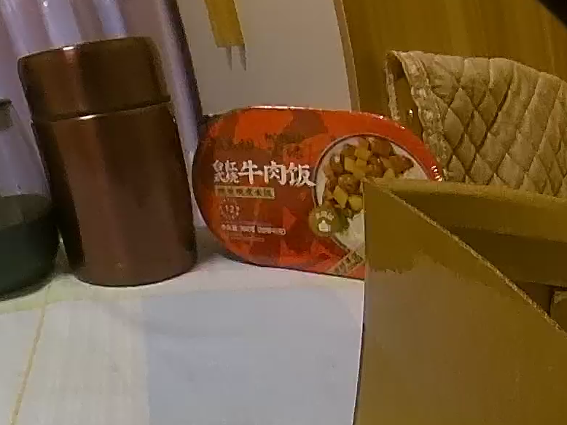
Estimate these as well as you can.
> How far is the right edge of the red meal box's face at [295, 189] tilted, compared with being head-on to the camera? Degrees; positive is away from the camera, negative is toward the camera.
-8
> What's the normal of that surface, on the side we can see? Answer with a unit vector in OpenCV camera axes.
(-0.16, 0.02, -0.99)
